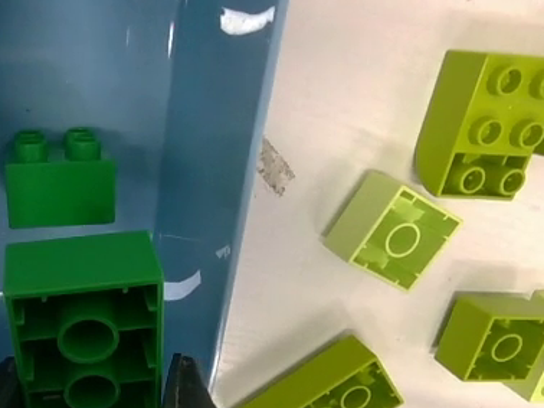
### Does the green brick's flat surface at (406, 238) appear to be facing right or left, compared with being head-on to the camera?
Right

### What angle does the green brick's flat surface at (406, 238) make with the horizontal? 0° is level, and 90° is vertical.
9 degrees

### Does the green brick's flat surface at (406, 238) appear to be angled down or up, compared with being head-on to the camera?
Down

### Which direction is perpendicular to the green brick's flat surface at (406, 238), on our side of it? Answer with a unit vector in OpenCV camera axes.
(0.29, 0.25, -0.93)

